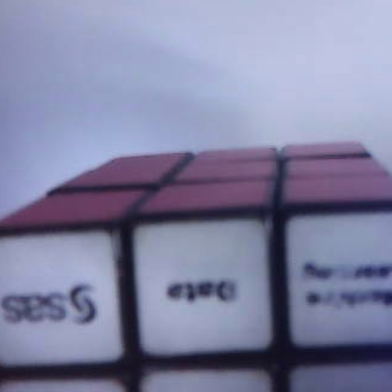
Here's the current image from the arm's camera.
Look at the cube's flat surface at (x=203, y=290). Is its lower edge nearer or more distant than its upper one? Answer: more distant
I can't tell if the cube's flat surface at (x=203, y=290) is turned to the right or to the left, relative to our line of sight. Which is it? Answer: left
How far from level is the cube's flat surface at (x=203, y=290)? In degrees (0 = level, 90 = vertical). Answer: 12 deg
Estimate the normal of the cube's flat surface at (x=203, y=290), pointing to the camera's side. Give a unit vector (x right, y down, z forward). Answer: x=-0.16, y=0.28, z=-0.95
